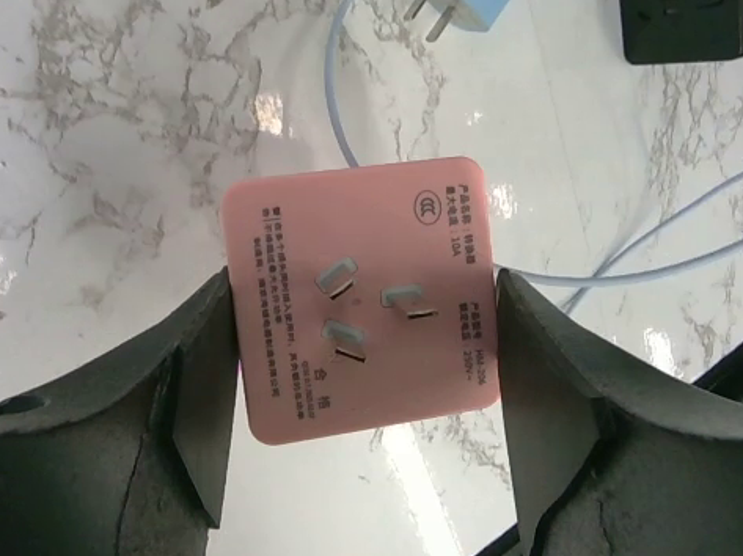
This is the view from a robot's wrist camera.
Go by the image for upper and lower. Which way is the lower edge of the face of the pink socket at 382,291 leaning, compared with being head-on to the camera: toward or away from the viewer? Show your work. Normal (right, down, forward): [0.16, 0.15, -0.98]
Result: Away from the viewer
